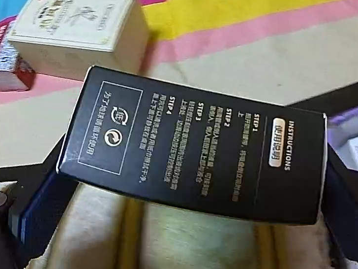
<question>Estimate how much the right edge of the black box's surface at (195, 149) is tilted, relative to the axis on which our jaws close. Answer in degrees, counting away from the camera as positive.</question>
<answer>2</answer>
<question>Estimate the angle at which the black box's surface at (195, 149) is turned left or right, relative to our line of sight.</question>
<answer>Right by 3 degrees.</answer>
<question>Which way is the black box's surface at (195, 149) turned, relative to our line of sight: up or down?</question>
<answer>Up.</answer>
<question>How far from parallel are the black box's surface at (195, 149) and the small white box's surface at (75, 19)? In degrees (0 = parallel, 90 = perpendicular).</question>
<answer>11 degrees.</answer>
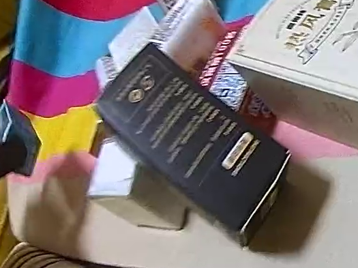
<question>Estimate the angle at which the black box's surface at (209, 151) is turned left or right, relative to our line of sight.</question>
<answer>Left by 8 degrees.</answer>
